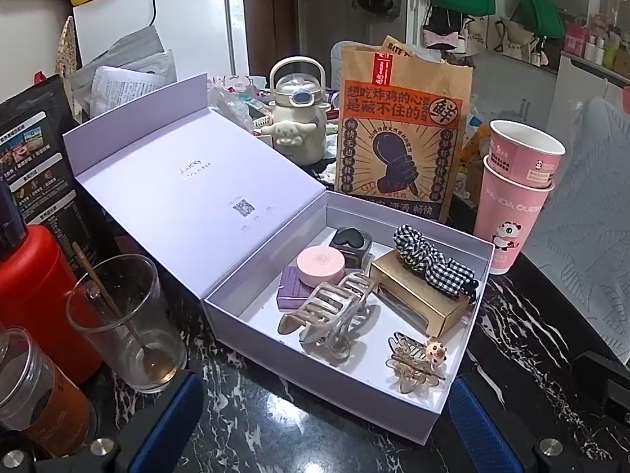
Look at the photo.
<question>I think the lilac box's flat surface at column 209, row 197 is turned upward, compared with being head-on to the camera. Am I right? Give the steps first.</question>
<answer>Normal (right, down, forward): (0.32, -0.59, -0.74)
Result: Yes.</answer>
